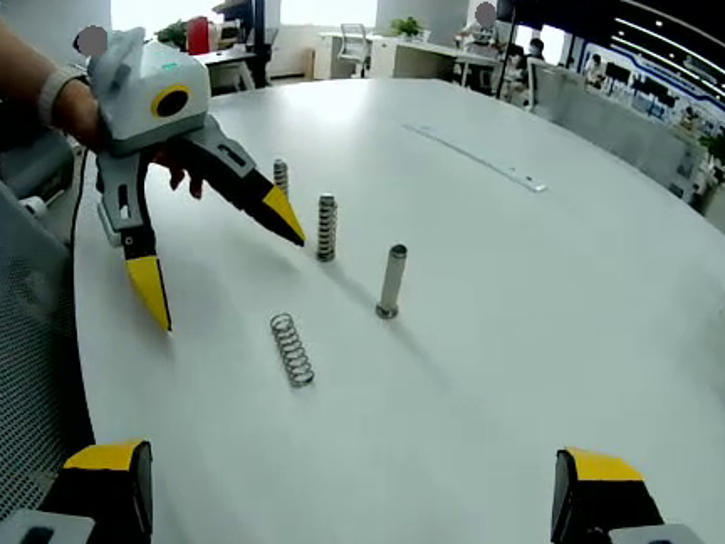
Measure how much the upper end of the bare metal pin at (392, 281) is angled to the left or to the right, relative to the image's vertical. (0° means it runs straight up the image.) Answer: 12° right
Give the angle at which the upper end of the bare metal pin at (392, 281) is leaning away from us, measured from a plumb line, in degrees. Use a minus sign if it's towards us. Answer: 2
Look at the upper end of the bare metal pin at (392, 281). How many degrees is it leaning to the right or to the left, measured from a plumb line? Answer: 0°
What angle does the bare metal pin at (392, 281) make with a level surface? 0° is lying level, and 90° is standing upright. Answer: 88°
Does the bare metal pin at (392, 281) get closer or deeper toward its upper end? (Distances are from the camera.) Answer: closer
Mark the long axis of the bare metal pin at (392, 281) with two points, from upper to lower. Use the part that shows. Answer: (400, 243) and (384, 318)
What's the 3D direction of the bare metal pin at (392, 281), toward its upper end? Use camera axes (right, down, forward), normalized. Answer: (0.11, -0.78, -0.62)
